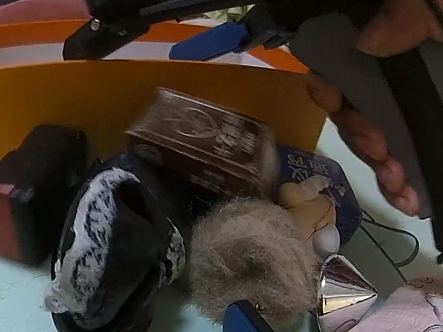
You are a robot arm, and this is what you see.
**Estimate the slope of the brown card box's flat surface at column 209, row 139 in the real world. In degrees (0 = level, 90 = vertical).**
14°

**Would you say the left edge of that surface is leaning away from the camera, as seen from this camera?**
no

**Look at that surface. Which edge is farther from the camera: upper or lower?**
upper

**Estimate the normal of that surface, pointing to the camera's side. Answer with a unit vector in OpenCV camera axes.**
[0.22, -0.69, -0.69]

